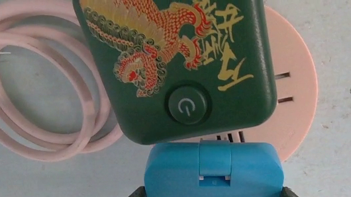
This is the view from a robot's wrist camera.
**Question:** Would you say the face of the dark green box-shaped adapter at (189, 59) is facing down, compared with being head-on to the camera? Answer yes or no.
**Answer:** Yes

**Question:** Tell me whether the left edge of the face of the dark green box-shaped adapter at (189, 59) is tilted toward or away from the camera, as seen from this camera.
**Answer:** Away

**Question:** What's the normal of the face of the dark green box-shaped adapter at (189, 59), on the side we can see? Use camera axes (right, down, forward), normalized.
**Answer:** [-0.26, 0.26, -0.93]

